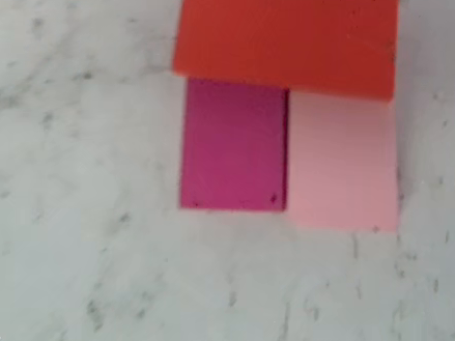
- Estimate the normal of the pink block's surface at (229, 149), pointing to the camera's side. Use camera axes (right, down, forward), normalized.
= (-0.18, 0.01, -0.98)
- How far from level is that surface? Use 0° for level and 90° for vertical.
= 1 degree
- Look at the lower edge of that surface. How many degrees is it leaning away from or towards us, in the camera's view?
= Towards by 1 degree
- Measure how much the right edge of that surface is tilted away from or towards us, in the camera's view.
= Towards by 10 degrees
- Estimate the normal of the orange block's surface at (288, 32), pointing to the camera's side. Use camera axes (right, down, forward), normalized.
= (-0.16, 0.00, -0.99)
